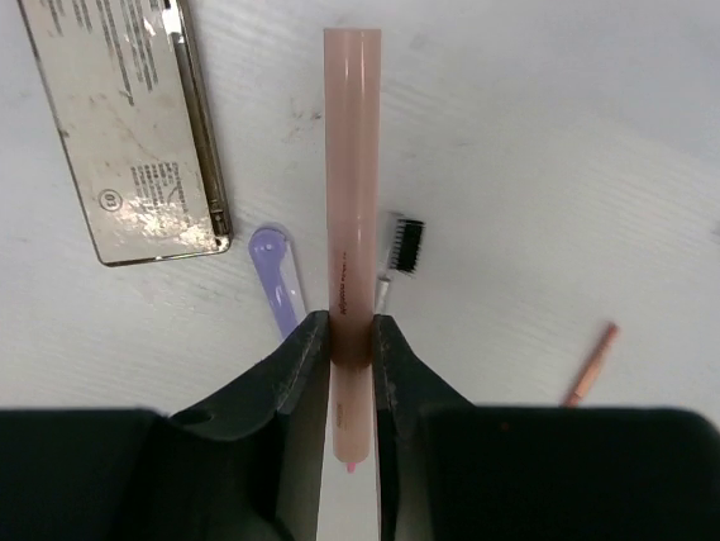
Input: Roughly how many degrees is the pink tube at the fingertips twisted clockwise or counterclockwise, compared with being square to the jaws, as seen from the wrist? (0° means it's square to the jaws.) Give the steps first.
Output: Ends: upper (354,30); lower (349,463)
Axis, lower to upper (right, down, forward): x=0.02, y=-0.92, z=-0.40
Fingers: x=0.02, y=-0.78, z=0.63
Result: 1 degree clockwise
